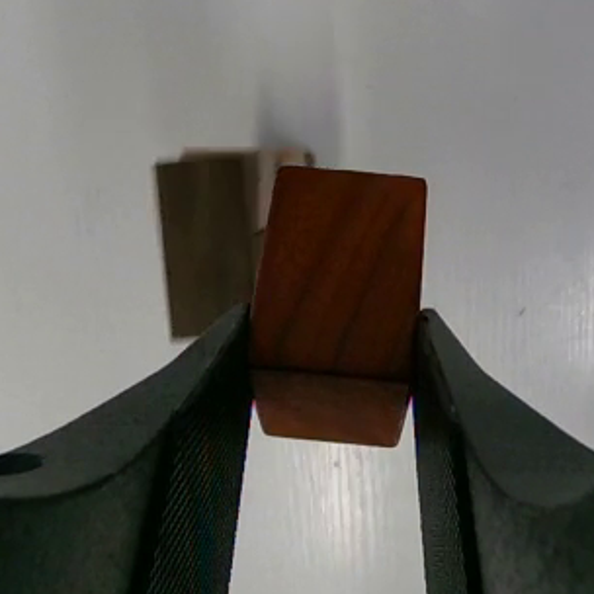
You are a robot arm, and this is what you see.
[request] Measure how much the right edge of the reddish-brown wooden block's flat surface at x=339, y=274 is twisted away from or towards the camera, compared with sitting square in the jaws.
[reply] Towards by 2 degrees.
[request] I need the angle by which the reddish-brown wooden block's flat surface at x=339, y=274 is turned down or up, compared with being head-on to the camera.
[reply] Up by 13 degrees.
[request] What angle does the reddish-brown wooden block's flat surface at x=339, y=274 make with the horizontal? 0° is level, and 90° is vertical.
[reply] 20 degrees.
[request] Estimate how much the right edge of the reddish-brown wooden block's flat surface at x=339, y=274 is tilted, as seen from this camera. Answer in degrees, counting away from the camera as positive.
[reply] -4
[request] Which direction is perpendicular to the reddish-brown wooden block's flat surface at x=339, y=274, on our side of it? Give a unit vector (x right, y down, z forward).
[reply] (-0.12, -0.19, -0.97)
